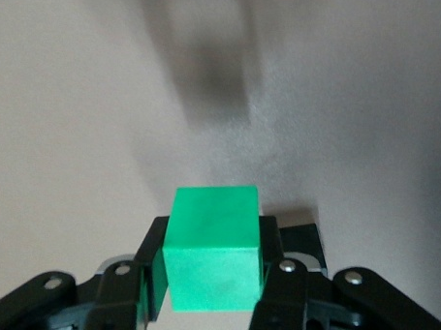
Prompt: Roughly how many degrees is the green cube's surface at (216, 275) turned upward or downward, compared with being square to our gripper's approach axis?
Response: downward by 16 degrees

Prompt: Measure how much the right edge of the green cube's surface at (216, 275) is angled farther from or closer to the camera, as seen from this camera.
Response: closer to the camera by 8 degrees

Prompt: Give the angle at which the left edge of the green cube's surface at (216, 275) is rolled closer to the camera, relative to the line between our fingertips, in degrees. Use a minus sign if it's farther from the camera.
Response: -3

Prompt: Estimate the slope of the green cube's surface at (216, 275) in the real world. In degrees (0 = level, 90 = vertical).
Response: 5 degrees

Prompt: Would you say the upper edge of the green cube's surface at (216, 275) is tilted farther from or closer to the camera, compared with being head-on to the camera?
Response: closer to the camera

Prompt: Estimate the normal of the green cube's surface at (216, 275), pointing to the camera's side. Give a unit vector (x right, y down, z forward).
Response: x=-0.09, y=0.54, z=-0.83

